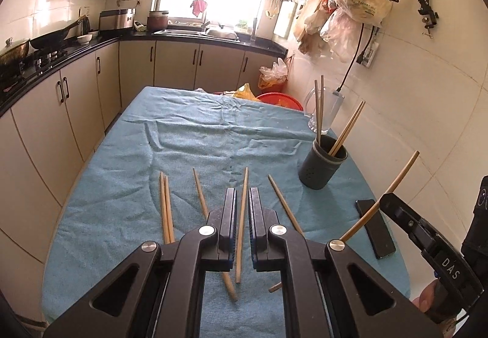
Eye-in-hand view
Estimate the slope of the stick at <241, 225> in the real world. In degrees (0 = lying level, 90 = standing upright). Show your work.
Ends: upper <246, 167>; lower <236, 283>
Axis, lower to upper (right, down, forward): [0.06, -0.70, 0.71]
Up: [0.24, -0.68, -0.69]
Result: 0°.
